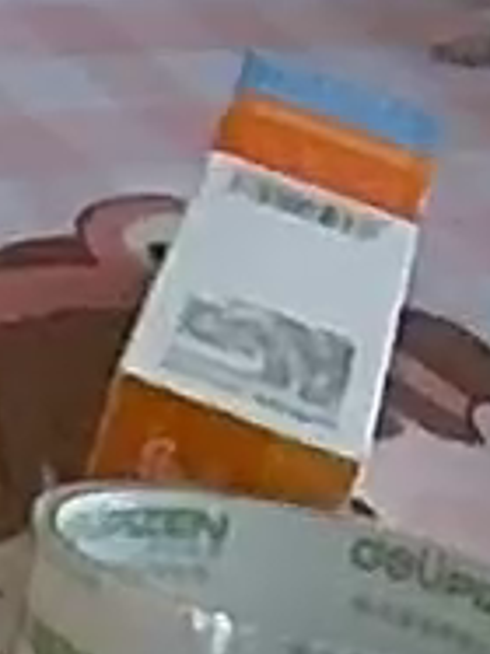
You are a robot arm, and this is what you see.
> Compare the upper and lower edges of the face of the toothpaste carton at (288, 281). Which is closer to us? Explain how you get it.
Normal (right, down, forward): x=0.30, y=-0.83, z=-0.46
Result: lower
